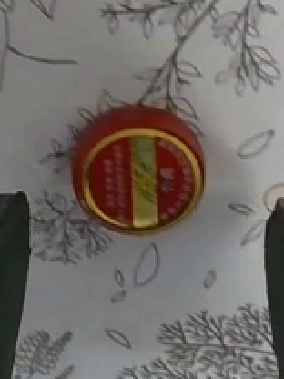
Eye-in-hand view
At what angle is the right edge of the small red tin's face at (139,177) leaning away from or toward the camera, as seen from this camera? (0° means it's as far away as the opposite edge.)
away by 3°
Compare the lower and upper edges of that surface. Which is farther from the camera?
lower
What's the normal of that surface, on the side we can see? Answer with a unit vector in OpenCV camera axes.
x=0.05, y=0.47, z=-0.88
